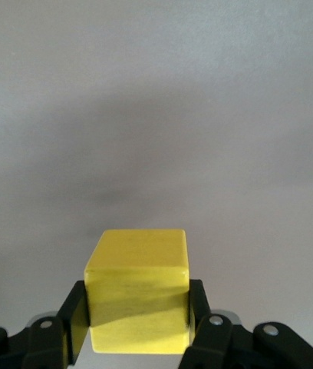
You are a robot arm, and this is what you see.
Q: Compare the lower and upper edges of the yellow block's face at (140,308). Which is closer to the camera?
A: The upper edge.
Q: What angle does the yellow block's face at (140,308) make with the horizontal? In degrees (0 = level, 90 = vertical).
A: 8°.
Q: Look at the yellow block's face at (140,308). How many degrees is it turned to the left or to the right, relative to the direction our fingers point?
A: 4° to the left.
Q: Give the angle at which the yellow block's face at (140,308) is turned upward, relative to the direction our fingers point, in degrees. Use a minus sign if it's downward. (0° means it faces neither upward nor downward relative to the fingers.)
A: -6
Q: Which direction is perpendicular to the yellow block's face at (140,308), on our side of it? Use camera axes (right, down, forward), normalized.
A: (-0.06, 0.22, -0.97)
